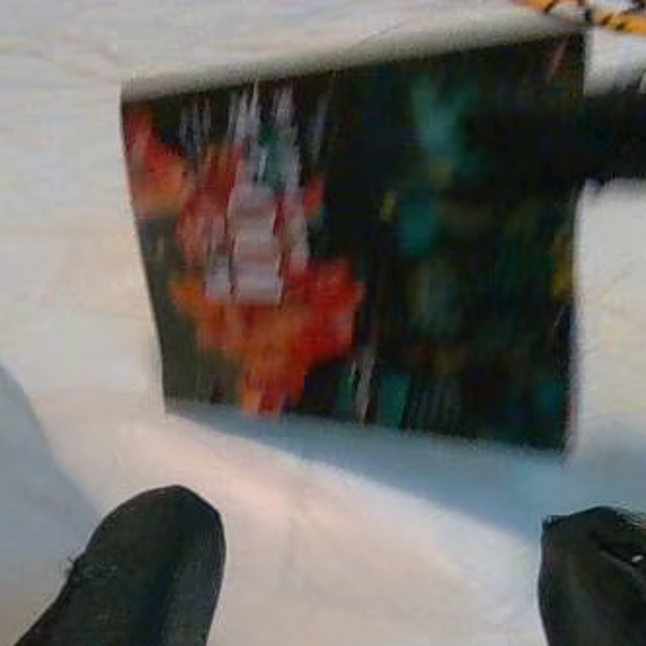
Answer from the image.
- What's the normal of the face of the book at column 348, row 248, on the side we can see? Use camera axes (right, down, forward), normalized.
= x=-0.50, y=0.29, z=-0.82
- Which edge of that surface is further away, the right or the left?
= the left edge
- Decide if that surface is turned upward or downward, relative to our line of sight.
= downward
